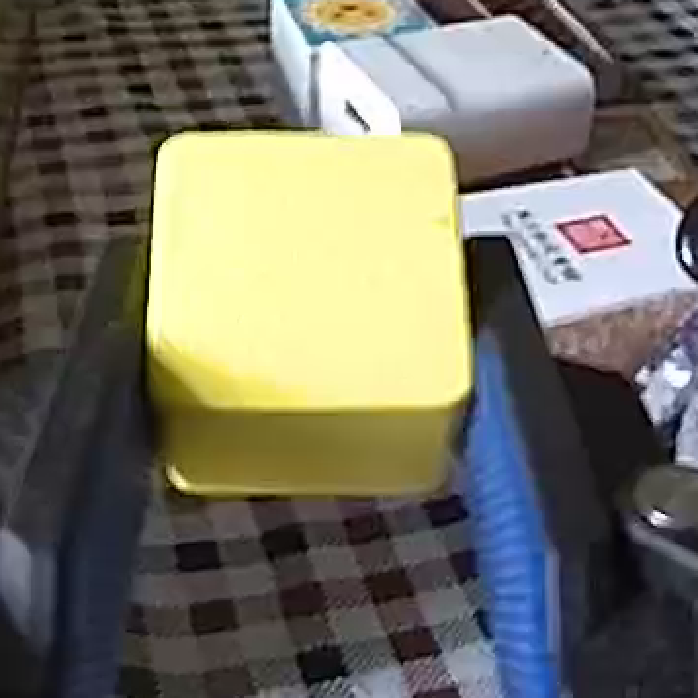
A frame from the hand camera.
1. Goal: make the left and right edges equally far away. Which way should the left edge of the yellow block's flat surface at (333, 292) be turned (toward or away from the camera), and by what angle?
Turn it 1 degree away from the camera.
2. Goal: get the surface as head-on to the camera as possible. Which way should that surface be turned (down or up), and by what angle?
Turn it 26 degrees down.
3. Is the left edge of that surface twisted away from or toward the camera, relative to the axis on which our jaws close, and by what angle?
1 degree away.
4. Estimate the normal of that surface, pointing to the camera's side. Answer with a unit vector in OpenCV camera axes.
[0.02, -0.40, -0.92]
